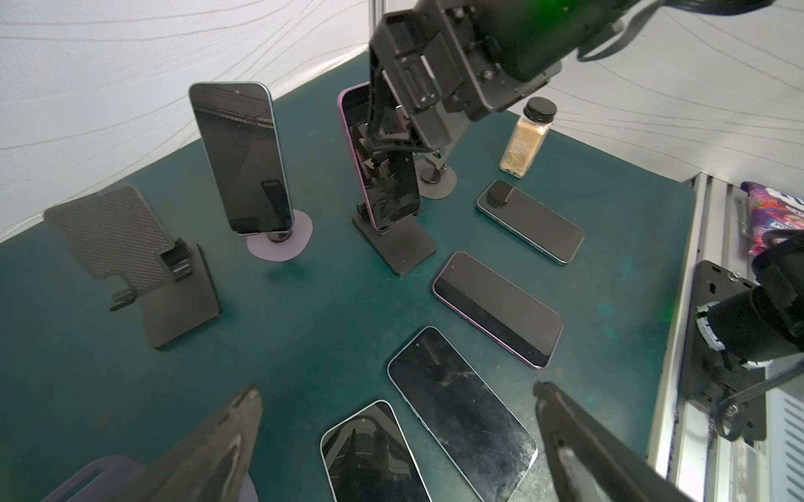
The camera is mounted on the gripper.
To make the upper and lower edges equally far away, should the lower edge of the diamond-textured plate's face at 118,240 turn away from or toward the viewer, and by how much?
Turn it 15° toward the viewer
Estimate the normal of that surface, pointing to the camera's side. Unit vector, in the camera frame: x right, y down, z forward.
[0.53, 0.28, -0.80]
